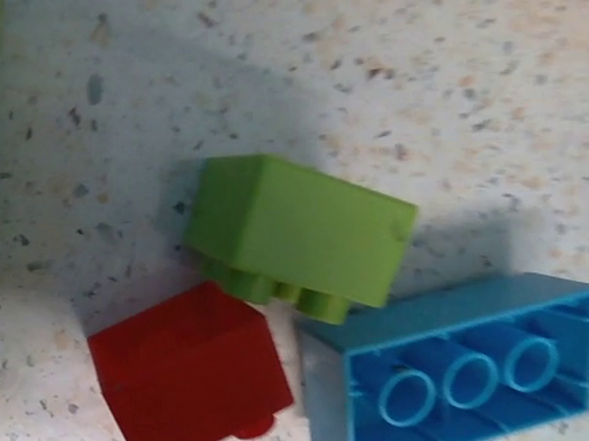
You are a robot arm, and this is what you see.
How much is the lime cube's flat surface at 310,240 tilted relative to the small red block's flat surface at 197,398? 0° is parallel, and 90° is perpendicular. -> 5°
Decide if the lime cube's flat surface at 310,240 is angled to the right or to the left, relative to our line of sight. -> right
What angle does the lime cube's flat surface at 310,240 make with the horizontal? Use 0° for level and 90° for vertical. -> 2°
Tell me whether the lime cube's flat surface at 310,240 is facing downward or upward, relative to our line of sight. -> down
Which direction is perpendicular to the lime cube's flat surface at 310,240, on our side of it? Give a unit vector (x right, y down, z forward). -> x=0.42, y=0.13, z=-0.90
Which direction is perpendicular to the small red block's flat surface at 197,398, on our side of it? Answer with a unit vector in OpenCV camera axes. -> x=0.42, y=0.04, z=-0.91
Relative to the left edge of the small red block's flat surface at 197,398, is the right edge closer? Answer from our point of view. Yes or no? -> no
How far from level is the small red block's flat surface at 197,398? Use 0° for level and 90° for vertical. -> 4°
